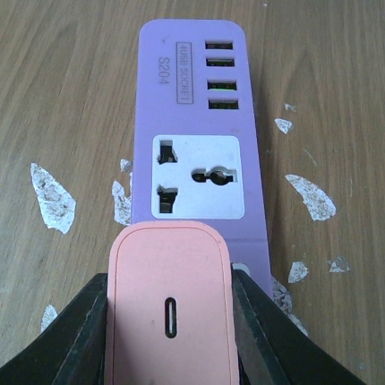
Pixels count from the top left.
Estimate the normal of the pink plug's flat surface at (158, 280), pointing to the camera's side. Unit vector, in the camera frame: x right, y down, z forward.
(0.08, -0.33, -0.94)
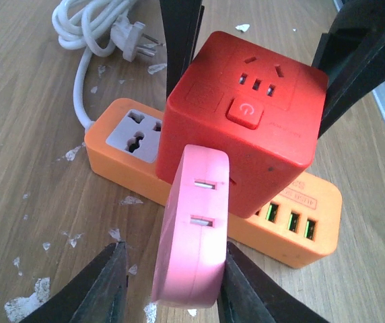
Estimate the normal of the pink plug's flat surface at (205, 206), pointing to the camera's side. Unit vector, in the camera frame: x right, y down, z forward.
(0.15, -0.48, -0.87)
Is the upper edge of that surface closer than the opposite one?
No.
